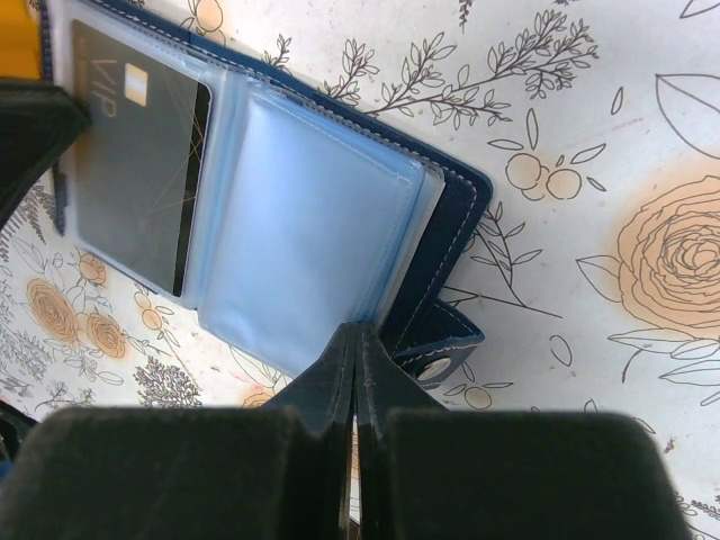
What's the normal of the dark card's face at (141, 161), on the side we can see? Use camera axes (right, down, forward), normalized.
(-0.37, 0.40, -0.84)

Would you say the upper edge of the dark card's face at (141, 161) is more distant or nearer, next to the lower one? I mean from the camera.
Nearer

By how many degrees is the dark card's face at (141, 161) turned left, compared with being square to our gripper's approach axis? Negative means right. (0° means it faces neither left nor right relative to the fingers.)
23

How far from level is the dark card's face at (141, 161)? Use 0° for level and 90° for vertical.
2°

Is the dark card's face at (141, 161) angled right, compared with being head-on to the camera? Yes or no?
No

